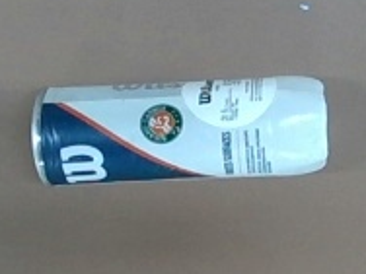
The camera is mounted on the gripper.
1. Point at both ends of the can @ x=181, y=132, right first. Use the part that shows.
x=325, y=125 and x=32, y=139
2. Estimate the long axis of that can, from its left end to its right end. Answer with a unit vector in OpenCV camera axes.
x=0.99, y=-0.05, z=-0.09
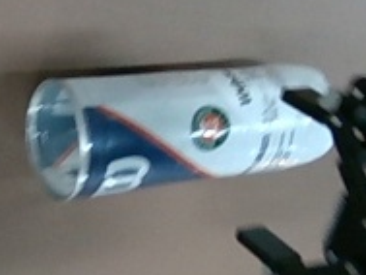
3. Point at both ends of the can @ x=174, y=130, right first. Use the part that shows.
x=330, y=114 and x=28, y=144
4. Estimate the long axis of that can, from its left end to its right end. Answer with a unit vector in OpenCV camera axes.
x=0.81, y=-0.09, z=0.58
